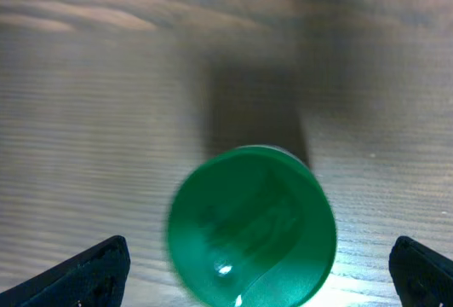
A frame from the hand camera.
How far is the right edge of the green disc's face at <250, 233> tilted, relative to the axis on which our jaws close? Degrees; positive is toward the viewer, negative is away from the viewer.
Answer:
2
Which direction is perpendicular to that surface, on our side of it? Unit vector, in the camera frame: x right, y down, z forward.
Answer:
(-0.15, 0.05, -0.99)
